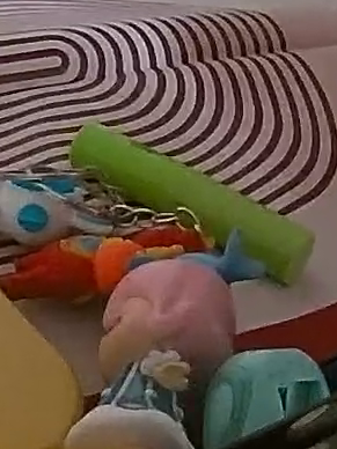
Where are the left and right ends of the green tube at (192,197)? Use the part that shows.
(72,142) and (310,255)

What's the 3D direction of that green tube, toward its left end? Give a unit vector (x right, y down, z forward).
x=-0.84, y=-0.41, z=0.37

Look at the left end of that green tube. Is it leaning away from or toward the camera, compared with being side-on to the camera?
away from the camera

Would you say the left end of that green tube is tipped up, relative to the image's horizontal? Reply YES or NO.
YES

